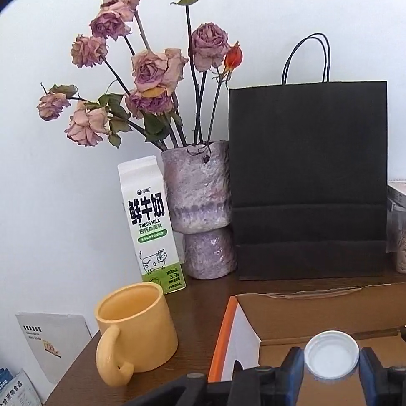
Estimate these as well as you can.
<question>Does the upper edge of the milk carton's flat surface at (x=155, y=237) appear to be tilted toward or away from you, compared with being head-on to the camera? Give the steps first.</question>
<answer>Normal (right, down, forward): (0.30, 0.10, -0.95)
Result: Toward me</answer>
